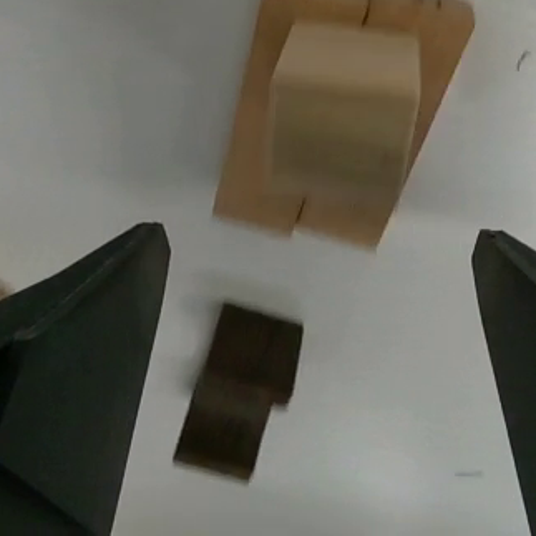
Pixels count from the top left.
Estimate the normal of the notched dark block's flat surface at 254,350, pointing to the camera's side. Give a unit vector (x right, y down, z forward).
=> [0.26, -0.62, -0.74]
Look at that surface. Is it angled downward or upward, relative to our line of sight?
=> Up.
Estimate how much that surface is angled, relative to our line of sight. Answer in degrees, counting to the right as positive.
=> 17
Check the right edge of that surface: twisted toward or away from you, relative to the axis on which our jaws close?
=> Away.
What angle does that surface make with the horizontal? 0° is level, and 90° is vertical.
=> 87 deg.
